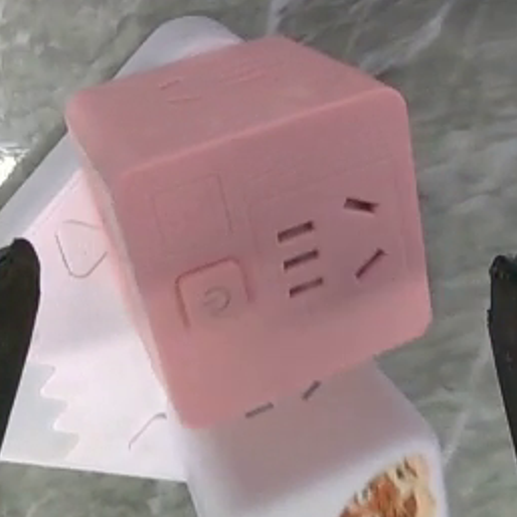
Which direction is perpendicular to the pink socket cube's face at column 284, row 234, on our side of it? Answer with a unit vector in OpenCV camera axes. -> (0.34, 0.40, -0.85)
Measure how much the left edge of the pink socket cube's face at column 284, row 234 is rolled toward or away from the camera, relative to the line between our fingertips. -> 23° toward the camera
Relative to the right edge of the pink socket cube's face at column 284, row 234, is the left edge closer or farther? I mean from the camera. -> Closer
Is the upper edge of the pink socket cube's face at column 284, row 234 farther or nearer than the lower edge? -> Nearer
